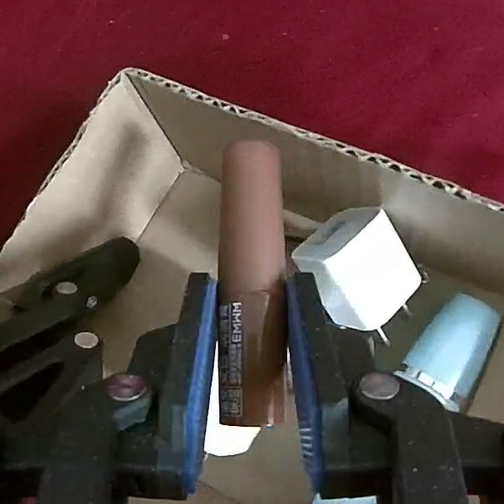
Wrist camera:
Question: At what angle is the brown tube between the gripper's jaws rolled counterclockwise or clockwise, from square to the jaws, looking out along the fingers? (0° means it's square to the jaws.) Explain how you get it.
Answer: Ends: upper (249,139); lower (256,426)
Axis, lower to upper (right, down, forward): [-0.02, -0.96, 0.29]
Fingers: [0.00, -0.43, 0.90]
Result: CCW by 2°

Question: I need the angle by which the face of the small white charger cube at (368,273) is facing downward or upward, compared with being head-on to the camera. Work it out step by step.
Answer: Normal (right, down, forward): [0.25, 0.02, -0.97]
Result: down by 4°

